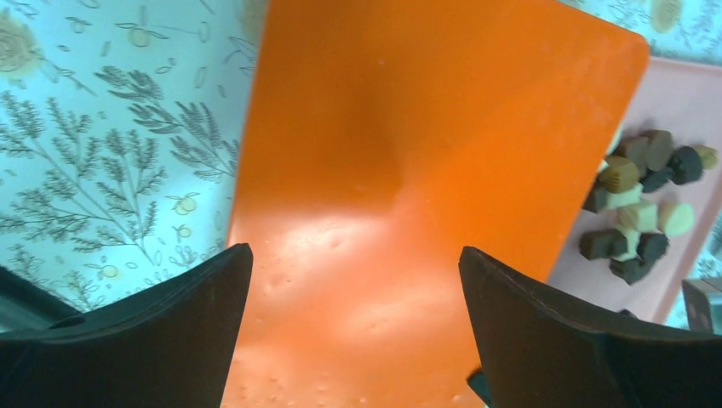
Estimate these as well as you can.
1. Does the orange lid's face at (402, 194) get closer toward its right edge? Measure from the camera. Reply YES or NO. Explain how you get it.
Normal (right, down, forward): [0.20, 0.35, -0.92]
Result: NO
